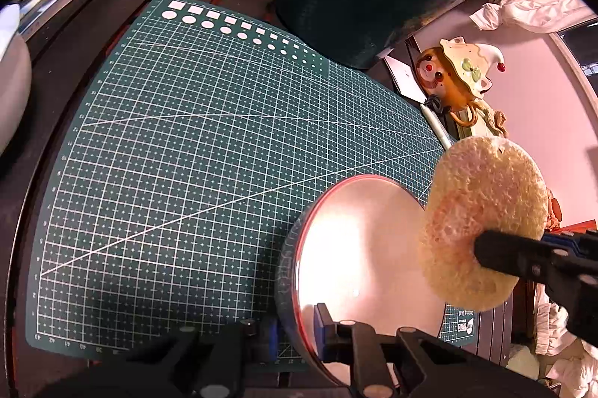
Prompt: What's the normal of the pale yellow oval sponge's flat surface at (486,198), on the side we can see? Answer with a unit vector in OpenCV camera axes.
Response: x=-0.70, y=0.23, z=-0.67

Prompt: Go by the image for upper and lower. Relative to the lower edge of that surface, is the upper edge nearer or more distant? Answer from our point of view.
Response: nearer

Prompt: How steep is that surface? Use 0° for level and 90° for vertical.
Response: 83 degrees

